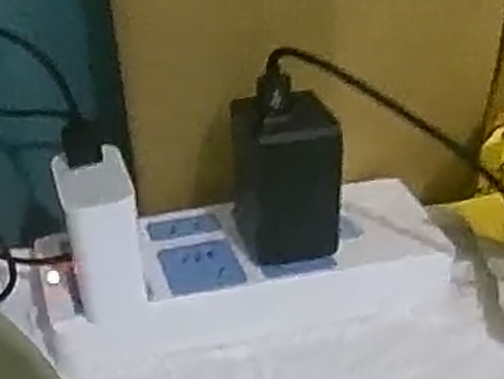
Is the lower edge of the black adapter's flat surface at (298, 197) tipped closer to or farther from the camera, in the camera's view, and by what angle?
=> 32° farther from the camera
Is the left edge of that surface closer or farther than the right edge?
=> closer
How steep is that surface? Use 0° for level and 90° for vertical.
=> 90°
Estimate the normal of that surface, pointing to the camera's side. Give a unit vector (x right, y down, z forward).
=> [0.14, 0.52, -0.84]
